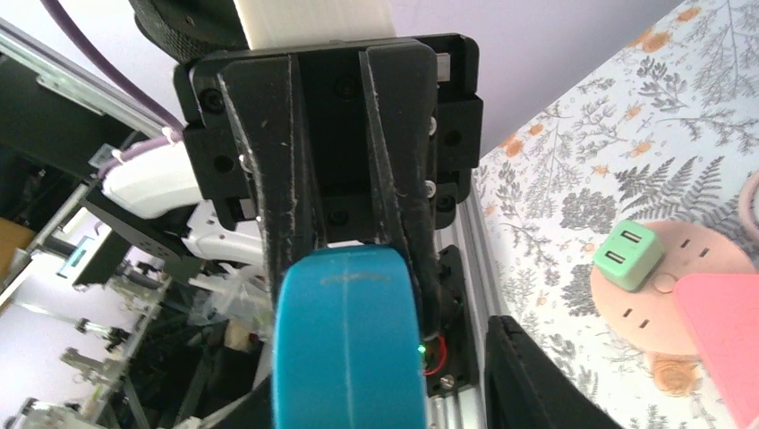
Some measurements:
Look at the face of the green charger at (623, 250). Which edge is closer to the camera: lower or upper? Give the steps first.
Normal (right, down, forward): [-0.59, -0.39, -0.70]
Result: Lower

